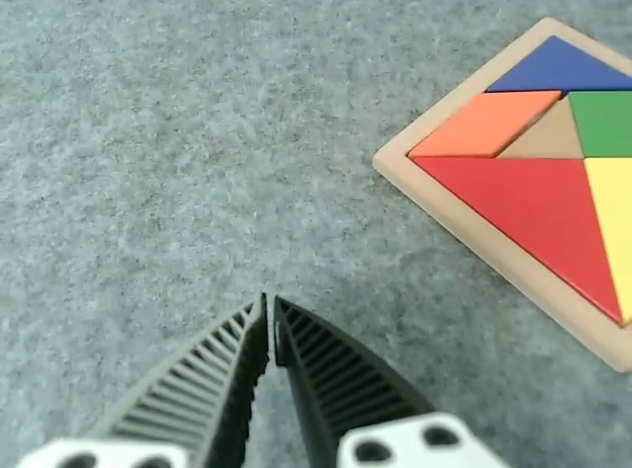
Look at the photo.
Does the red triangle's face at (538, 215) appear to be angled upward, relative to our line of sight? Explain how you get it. Normal (right, down, forward): (-0.14, -0.46, -0.88)
Result: Yep
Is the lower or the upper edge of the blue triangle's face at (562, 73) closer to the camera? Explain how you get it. Normal (right, down, forward): (-0.13, -0.44, -0.89)
Result: The lower edge
